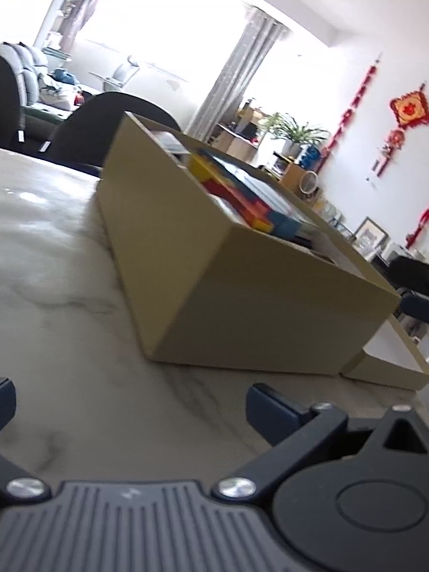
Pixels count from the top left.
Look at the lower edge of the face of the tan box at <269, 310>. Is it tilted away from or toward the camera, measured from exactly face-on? away
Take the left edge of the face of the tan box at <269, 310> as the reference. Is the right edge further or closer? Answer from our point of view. further
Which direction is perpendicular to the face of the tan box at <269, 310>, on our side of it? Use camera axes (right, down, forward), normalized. x=0.36, y=0.63, z=-0.68
